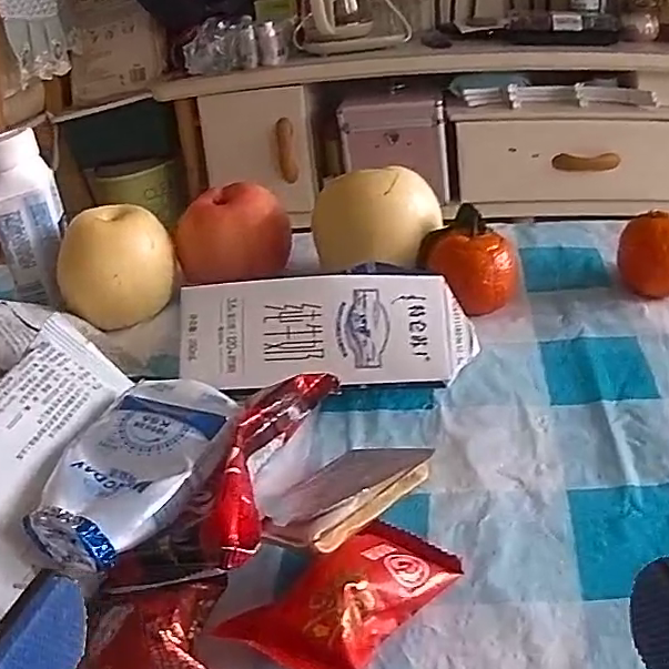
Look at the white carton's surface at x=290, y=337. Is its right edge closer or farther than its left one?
closer

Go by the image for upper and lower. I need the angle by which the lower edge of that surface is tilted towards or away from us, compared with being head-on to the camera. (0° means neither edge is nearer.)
towards by 10 degrees

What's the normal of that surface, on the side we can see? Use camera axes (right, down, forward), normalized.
x=-0.11, y=-0.17, z=-0.98

